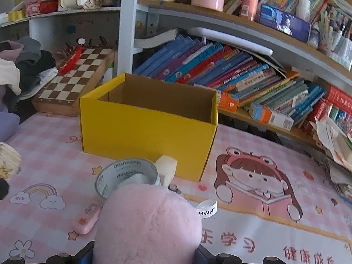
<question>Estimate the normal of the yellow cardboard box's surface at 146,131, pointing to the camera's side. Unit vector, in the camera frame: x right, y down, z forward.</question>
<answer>[-0.18, 0.45, -0.87]</answer>
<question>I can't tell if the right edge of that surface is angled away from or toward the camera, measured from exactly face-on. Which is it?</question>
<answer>Toward</answer>
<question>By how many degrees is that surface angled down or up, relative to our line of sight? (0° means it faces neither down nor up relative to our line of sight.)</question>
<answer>28 degrees down</answer>
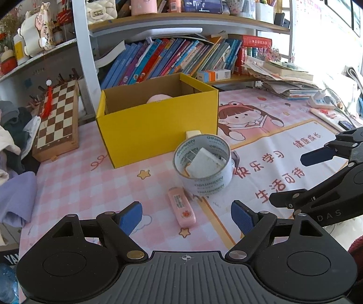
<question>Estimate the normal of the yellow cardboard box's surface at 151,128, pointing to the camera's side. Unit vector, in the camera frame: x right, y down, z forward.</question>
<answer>[0.35, 0.56, -0.75]</answer>
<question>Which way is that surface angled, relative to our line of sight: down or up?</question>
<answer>Down</answer>
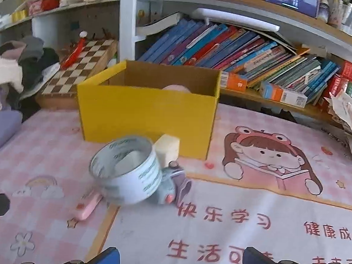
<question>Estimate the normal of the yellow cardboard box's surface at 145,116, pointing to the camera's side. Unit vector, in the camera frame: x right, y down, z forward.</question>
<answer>[-0.21, 0.49, -0.85]</answer>
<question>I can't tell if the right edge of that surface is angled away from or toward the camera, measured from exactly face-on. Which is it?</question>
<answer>Toward</answer>
